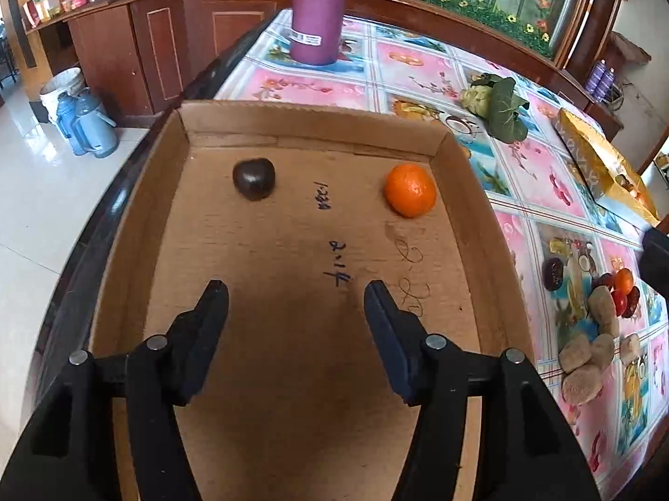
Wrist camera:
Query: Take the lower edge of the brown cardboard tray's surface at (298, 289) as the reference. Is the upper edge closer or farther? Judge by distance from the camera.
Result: farther
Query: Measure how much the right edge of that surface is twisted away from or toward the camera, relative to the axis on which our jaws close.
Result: away from the camera by 3°
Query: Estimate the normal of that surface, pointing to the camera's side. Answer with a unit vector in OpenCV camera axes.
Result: x=0.18, y=-0.45, z=-0.87
